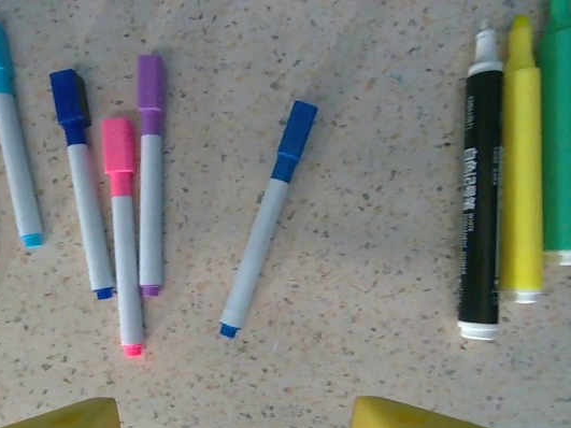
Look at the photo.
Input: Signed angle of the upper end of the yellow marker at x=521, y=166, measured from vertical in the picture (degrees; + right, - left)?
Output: 0
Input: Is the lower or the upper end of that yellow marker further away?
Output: Upper.
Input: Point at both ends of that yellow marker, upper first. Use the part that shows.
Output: x=521, y=15 and x=522, y=302
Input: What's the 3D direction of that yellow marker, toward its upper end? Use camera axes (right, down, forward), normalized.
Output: [0.00, -0.99, 0.14]
